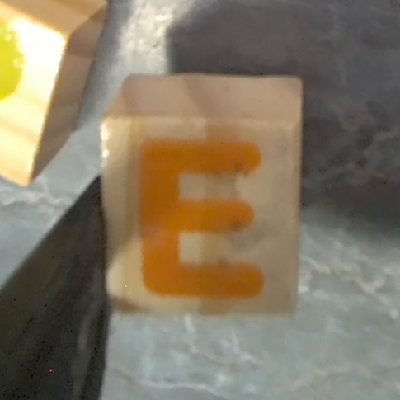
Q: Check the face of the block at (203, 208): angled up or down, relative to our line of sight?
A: Down
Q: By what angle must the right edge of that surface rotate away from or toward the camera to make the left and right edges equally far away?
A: Turn it away from the camera by 11 deg
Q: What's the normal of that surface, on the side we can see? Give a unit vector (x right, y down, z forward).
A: [-0.17, 0.56, -0.81]
